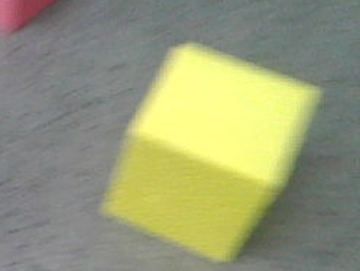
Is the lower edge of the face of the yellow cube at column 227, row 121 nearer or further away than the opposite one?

nearer

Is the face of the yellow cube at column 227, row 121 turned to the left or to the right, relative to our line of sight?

right

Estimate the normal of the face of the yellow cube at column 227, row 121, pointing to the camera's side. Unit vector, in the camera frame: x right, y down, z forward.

(0.28, -0.66, -0.70)

